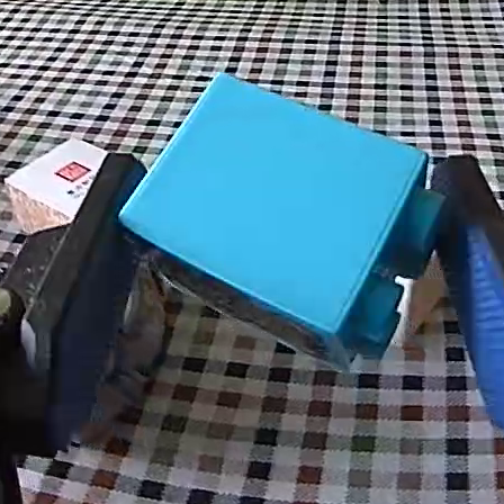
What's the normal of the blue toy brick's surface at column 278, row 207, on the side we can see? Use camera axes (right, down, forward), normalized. x=-0.12, y=-0.32, z=-0.94
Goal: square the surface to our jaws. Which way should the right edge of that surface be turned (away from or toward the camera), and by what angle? Turn it 5 deg away from the camera
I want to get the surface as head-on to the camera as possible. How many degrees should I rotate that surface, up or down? Turn it 22 deg down
